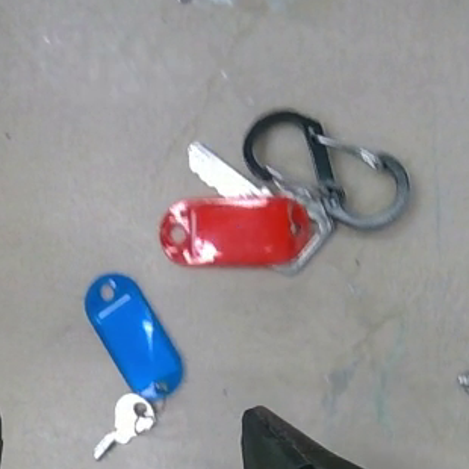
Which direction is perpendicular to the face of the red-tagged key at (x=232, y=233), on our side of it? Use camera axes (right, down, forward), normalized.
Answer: (-0.31, -0.03, -0.95)
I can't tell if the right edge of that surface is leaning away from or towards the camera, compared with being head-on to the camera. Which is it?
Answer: Towards the camera.
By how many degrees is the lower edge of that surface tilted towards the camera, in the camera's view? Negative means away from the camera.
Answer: 2
